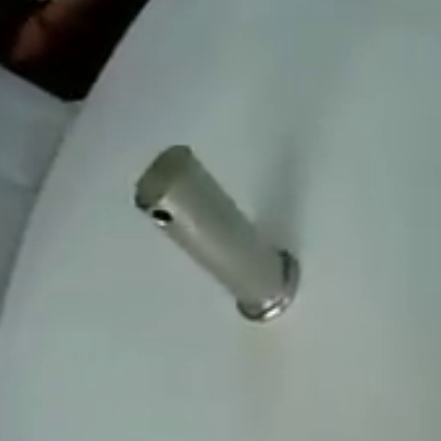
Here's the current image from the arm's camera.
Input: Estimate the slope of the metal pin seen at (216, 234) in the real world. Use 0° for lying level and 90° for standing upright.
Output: 89°
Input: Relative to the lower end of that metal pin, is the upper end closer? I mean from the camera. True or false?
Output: True
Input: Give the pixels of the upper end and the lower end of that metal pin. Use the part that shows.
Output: (151, 162) and (286, 305)
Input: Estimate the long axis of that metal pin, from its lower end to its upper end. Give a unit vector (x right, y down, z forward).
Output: (-0.53, -0.55, -0.64)
